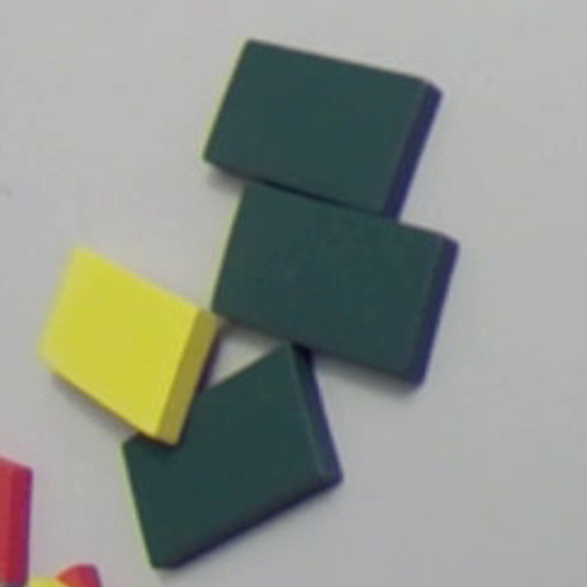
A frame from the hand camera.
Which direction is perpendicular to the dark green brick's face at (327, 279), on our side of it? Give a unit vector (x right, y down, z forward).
[-0.59, -0.17, -0.79]
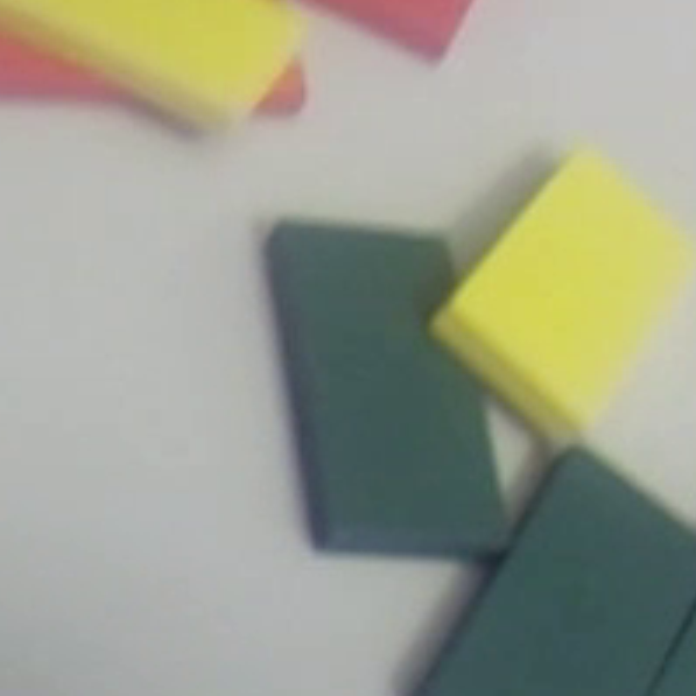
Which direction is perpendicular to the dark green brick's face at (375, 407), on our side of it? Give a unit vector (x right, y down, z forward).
[0.29, -0.51, -0.81]
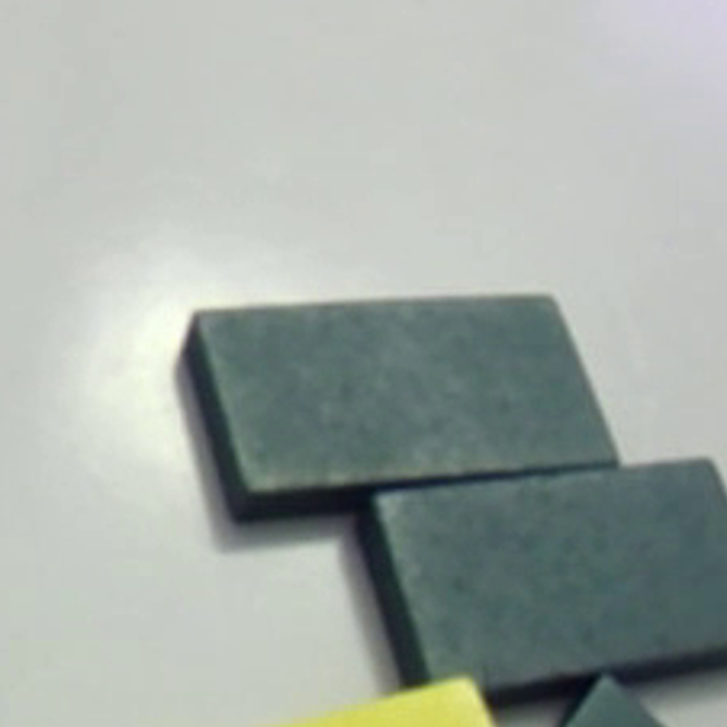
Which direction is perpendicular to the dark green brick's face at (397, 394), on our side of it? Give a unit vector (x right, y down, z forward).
[0.31, -0.55, -0.77]
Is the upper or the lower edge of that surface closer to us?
The lower edge
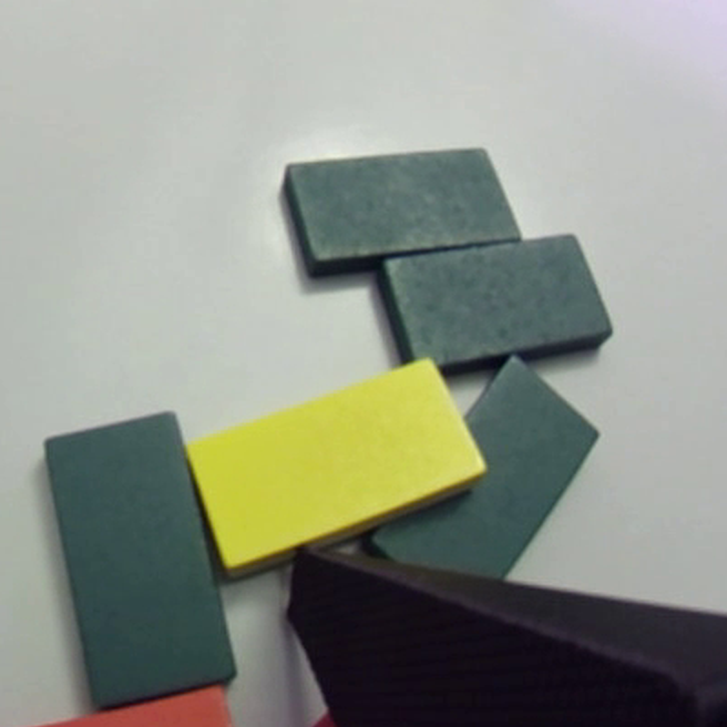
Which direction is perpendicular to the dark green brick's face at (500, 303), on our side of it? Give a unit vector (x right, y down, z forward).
[0.24, -0.40, -0.89]
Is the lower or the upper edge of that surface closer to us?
The lower edge
